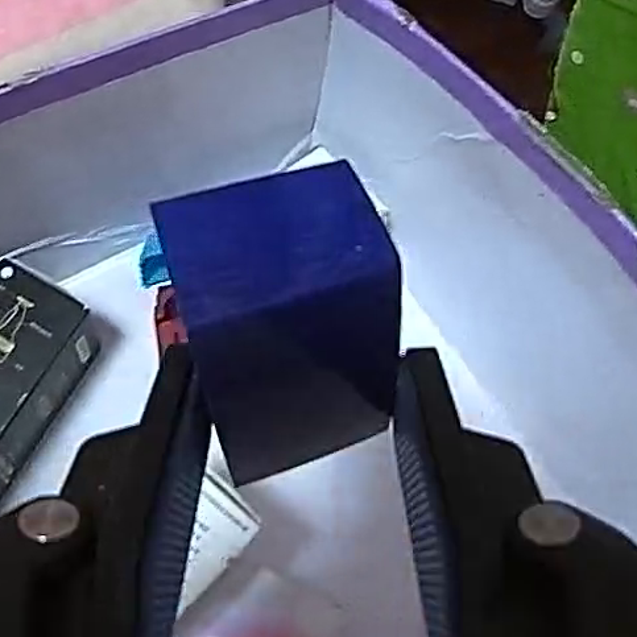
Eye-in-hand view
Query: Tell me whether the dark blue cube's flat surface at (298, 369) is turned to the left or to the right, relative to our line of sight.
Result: right
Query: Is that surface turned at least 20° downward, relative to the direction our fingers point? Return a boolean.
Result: true
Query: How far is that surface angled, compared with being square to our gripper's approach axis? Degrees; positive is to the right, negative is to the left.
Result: 22
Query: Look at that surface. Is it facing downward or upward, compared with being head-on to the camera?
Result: down
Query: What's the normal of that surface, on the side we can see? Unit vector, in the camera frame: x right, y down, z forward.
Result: [0.34, 0.78, -0.53]
